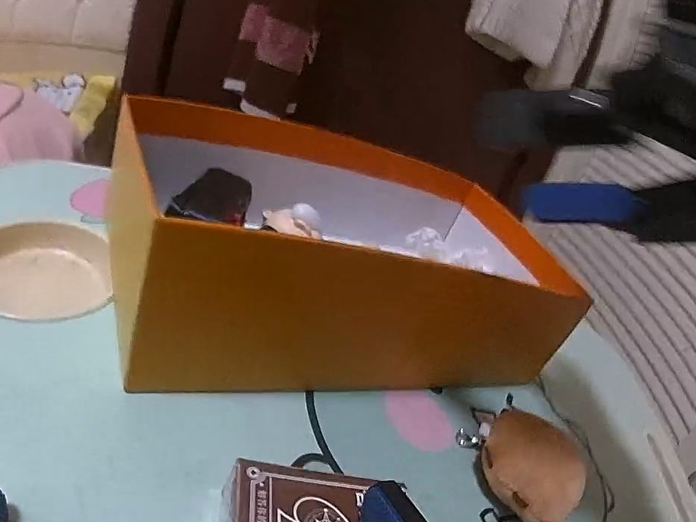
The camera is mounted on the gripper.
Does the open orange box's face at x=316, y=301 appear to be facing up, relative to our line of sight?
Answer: No
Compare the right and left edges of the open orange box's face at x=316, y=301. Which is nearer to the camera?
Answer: The left edge
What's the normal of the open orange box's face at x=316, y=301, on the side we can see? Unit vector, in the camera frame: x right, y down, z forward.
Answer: x=0.40, y=0.61, z=-0.68
